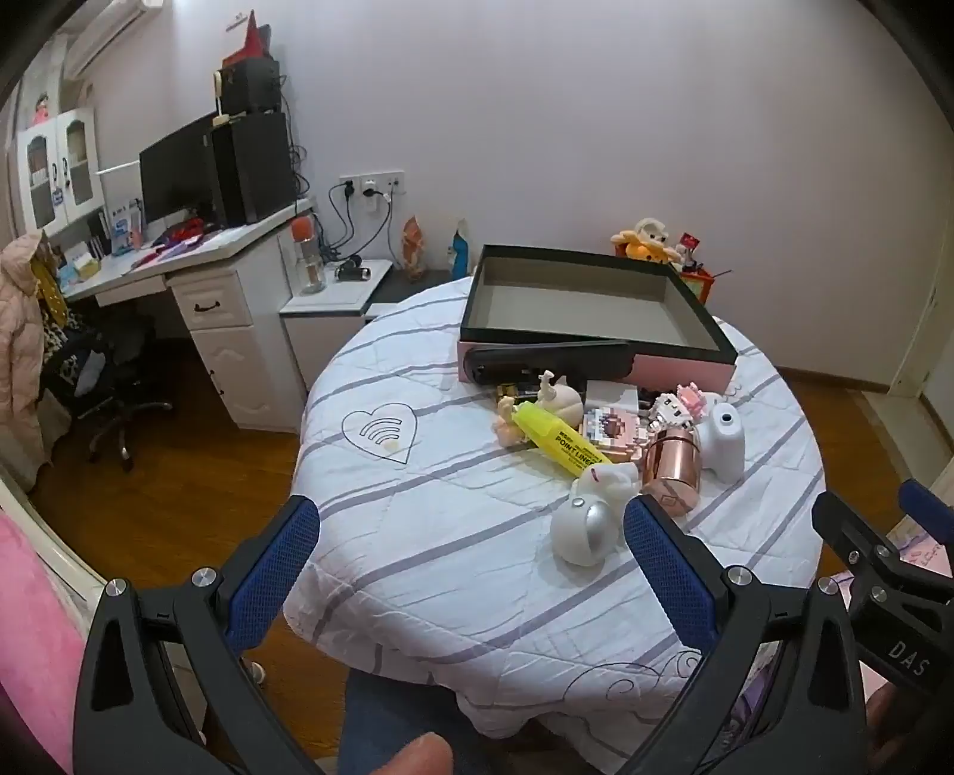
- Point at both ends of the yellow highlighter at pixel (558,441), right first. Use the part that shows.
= (601,474) and (515,407)
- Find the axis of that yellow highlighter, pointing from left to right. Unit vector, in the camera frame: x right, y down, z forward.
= (0.77, 0.60, -0.22)
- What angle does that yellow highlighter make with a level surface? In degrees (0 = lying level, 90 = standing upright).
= 18 degrees
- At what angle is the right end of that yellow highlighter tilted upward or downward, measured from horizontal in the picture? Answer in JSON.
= {"direction": "down", "degrees": 38}
